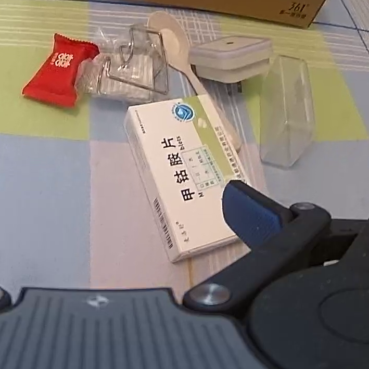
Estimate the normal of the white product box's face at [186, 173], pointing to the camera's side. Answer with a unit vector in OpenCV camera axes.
x=0.28, y=-0.41, z=-0.86
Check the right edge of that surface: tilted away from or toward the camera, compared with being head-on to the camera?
away
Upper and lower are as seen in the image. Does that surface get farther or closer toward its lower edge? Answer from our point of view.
closer
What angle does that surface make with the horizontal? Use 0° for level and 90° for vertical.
1°
